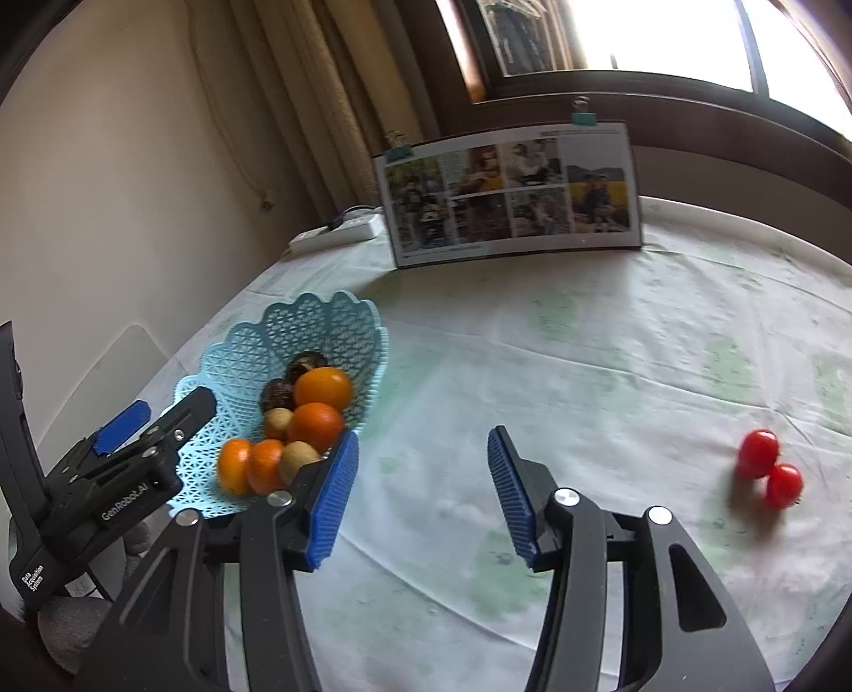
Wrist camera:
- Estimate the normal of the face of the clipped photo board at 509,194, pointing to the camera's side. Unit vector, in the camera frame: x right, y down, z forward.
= [-0.30, 0.43, -0.85]
